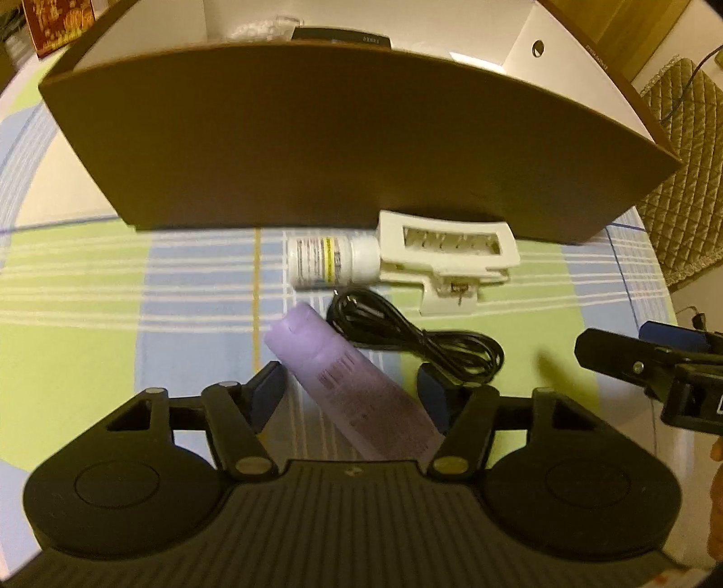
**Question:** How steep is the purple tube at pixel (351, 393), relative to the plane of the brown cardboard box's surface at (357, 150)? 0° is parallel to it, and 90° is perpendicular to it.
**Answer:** 47°.

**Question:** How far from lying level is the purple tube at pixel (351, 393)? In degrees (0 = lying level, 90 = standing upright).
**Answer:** 4°.

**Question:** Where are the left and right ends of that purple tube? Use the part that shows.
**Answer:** (280, 319) and (426, 463)

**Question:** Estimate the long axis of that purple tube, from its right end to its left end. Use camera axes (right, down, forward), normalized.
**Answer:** x=-0.70, y=-0.71, z=0.06

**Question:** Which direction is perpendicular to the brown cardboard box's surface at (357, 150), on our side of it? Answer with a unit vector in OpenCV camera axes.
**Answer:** x=0.06, y=0.95, z=-0.32

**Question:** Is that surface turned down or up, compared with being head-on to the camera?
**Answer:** Down.

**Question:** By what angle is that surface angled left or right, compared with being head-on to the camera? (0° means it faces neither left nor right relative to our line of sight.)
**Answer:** 4° right.

